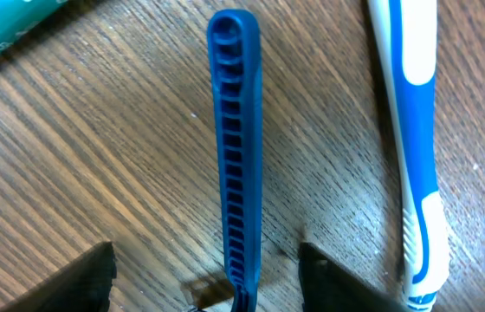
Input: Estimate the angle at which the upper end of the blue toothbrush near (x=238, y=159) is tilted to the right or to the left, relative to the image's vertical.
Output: 1° to the left
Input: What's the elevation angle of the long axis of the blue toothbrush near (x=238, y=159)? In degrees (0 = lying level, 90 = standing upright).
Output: 3°
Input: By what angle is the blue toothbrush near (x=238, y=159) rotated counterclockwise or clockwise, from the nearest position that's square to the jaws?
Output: 5° counterclockwise
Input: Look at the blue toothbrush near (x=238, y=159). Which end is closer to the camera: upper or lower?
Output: The upper end
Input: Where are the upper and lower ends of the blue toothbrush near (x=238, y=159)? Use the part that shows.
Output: (x=234, y=9) and (x=242, y=311)
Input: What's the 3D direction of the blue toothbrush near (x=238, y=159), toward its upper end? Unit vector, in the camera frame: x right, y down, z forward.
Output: [-0.02, -0.89, -0.46]
